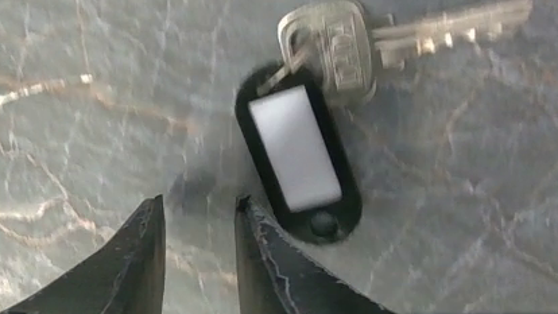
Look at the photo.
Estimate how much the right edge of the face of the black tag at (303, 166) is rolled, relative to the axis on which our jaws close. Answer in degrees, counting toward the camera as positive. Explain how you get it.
Normal (right, down, forward): (-0.07, 0.32, -0.95)
Line between the fingertips: (0.99, 0.00, 0.12)
Result: 11
